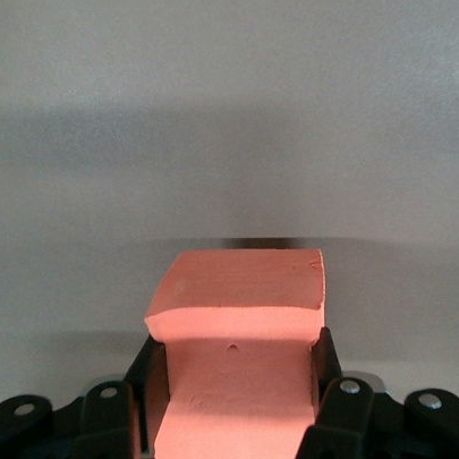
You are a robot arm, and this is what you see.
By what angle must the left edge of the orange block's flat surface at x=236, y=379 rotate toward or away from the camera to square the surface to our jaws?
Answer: turn it toward the camera by 2 deg
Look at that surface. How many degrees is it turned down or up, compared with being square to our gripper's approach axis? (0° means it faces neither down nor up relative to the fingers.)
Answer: down by 3 deg
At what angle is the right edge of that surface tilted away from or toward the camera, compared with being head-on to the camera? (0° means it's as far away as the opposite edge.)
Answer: toward by 6 deg
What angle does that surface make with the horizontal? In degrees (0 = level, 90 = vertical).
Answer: 5 deg
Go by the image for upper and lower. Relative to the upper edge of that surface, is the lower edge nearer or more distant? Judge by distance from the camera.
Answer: more distant
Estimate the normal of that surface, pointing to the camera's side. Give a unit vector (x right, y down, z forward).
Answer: x=-0.12, y=0.25, z=-0.96
